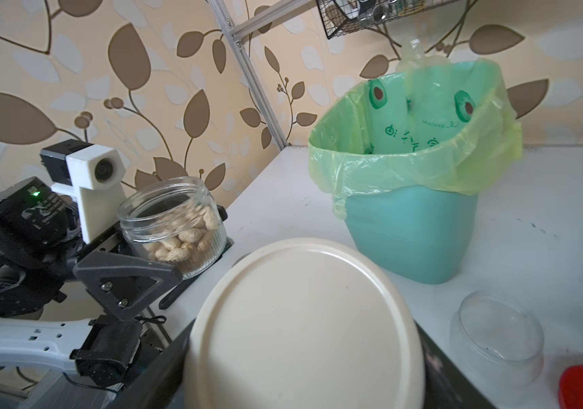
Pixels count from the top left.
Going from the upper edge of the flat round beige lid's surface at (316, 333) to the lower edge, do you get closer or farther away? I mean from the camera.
Closer
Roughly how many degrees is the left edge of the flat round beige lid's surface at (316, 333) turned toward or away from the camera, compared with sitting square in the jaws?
9 deg away
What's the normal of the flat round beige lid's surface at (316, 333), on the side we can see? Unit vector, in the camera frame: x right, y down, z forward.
(-0.17, -0.68, -0.71)
